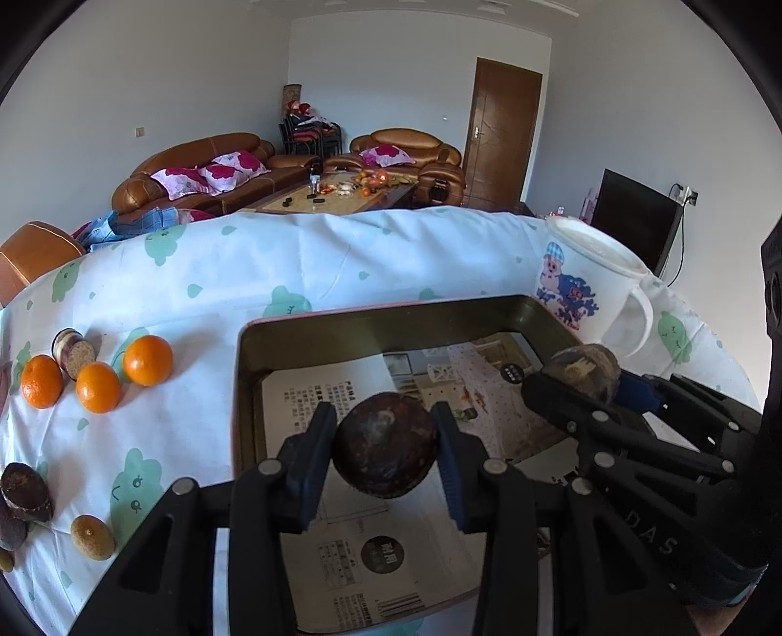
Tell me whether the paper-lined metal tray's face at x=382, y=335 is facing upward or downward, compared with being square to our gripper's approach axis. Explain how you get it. Normal (right, down, forward): x=0.31, y=0.68, z=-0.67
Fingers: x=-0.04, y=-0.21, z=0.98
Result: Down.
